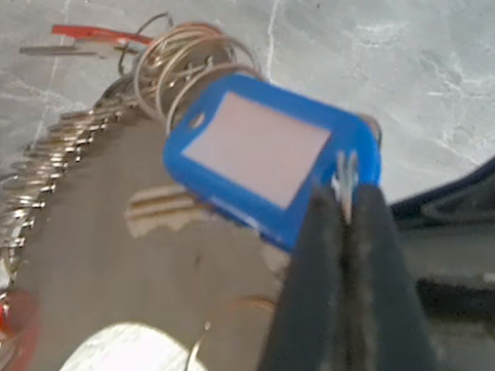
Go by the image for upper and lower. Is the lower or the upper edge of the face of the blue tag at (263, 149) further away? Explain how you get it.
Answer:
Normal (right, down, forward): [-0.38, -0.52, -0.76]
Result: upper
